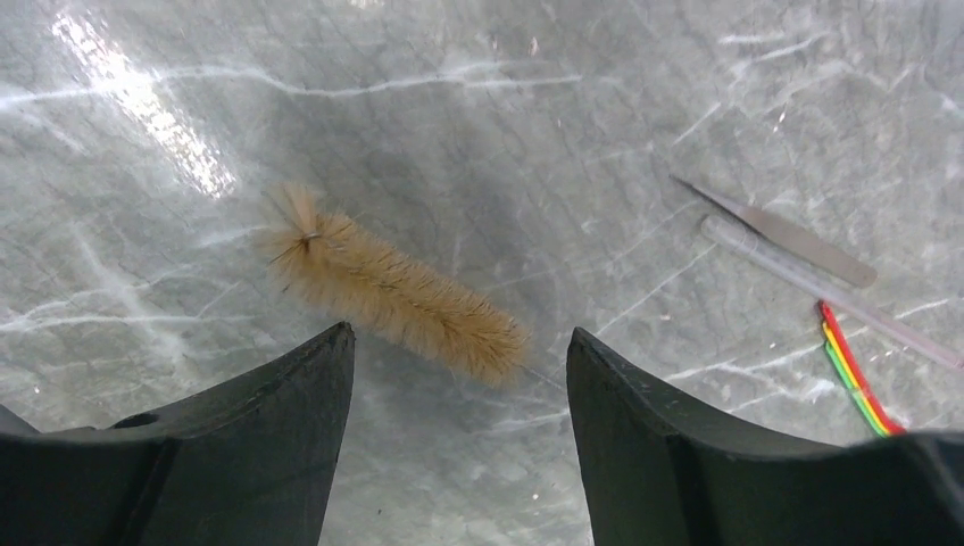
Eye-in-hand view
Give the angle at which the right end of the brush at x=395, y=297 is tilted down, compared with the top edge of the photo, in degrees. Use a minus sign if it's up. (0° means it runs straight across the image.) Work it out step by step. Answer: Ends: right x=524, y=362; left x=256, y=226
Result: 27
